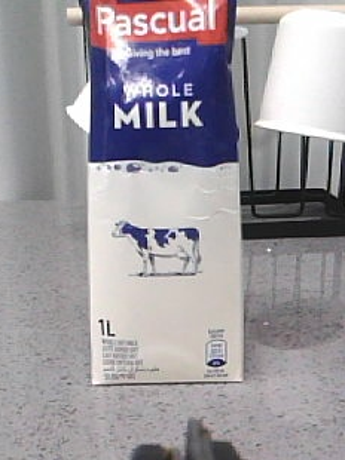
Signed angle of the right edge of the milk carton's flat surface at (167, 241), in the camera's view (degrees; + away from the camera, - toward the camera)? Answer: 1
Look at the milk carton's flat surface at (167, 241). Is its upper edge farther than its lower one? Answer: nope
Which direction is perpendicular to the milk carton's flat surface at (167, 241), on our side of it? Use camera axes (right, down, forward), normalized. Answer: [0.02, 0.33, -0.94]
